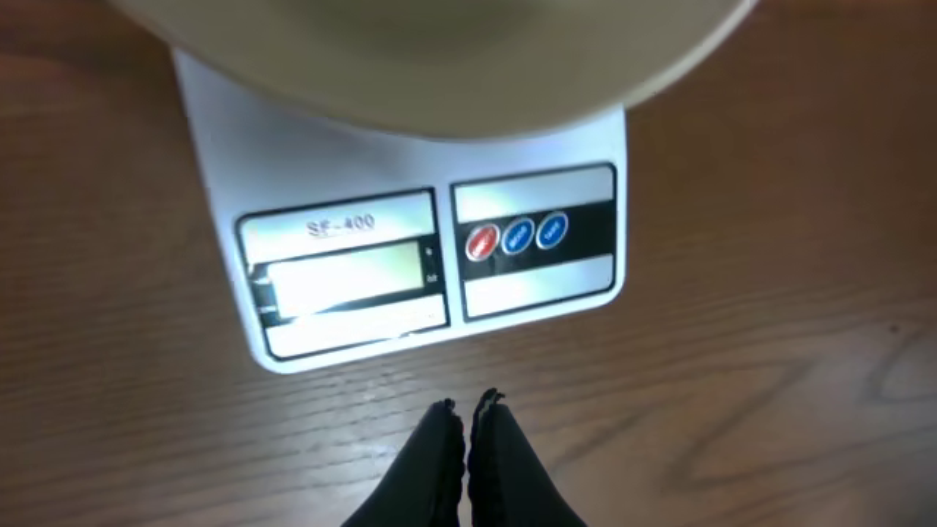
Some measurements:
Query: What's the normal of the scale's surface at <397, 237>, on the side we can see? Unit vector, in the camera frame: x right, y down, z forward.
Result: [0.27, 0.26, -0.93]
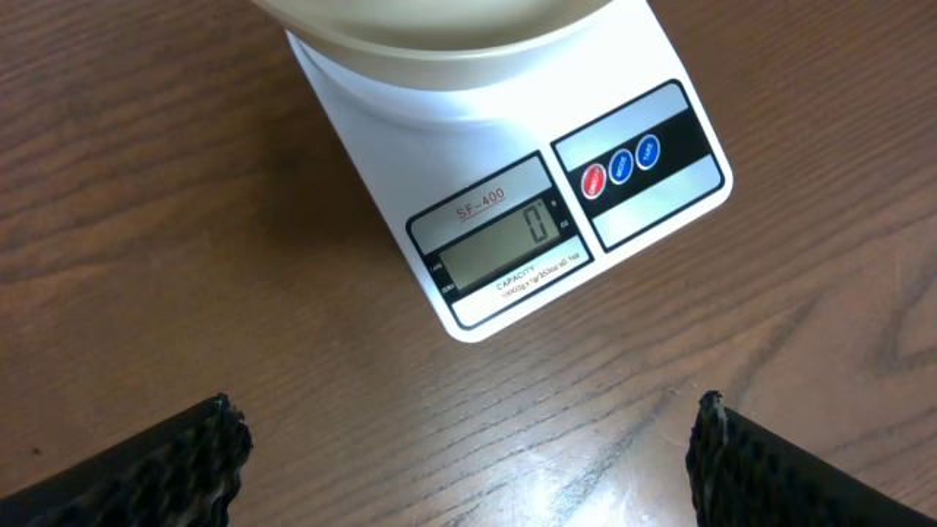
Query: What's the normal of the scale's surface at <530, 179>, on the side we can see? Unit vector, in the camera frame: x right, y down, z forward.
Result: [0.10, 0.02, -1.00]
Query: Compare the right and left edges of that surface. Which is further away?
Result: Right.
